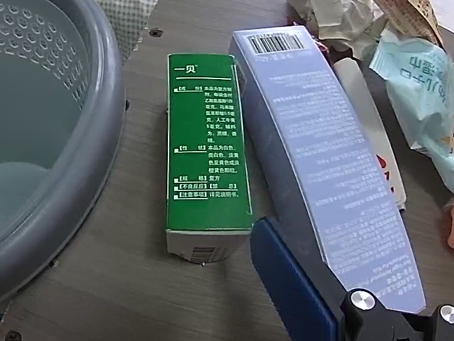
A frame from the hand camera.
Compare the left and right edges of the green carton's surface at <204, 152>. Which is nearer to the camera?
The left edge.
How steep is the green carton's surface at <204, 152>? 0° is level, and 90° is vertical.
1°.
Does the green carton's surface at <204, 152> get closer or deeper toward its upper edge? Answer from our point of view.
Deeper.
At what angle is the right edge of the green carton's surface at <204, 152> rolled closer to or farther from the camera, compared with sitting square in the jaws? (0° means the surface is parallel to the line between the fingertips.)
Closer to the camera by 7°.
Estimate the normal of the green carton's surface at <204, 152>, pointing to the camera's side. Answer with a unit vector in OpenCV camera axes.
[0.18, -0.45, -0.88]
